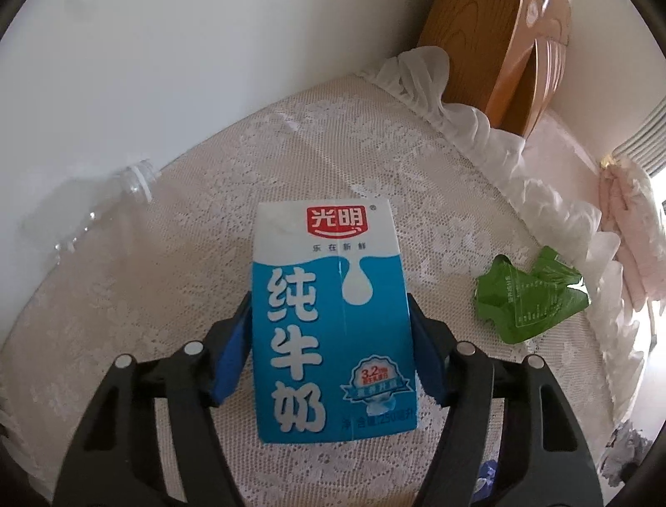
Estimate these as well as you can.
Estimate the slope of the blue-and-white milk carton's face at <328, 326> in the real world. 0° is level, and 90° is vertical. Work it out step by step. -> Normal (right, down, forward): x=0.07, y=-0.36, z=-0.93
Up: x=0.09, y=-0.34, z=-0.94
Result: 1 degree
